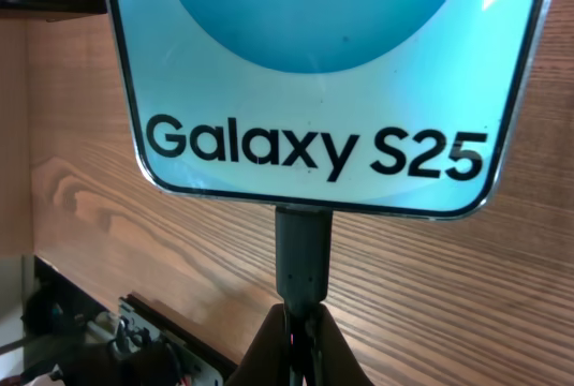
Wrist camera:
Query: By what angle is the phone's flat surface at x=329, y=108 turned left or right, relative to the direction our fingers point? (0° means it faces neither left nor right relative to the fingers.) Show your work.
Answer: Normal (right, down, forward): (-0.21, 0.39, -0.90)
Fingers: (0.04, -0.42, 0.91)
Result: 10° left
